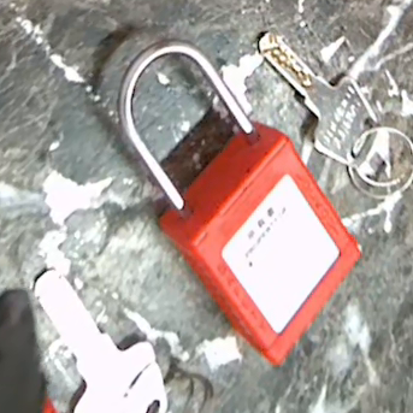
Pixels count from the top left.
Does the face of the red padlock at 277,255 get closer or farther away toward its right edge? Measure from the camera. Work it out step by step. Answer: Normal (right, down, forward): x=0.47, y=0.26, z=-0.84
Result: farther away
